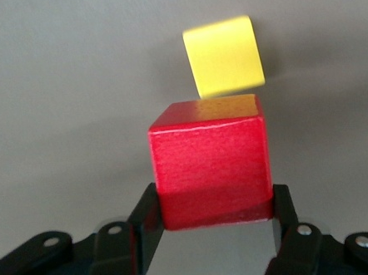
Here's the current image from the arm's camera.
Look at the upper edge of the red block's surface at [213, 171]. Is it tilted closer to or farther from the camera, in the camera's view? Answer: Closer.
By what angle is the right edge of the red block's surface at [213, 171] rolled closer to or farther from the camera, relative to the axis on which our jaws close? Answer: Closer by 1°.
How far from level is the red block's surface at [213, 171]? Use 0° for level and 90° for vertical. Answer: 8°.
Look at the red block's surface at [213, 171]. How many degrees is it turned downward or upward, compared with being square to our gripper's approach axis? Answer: Down by 3°.
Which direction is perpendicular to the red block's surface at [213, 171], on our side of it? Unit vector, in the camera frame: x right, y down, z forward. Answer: [-0.18, 0.31, -0.94]
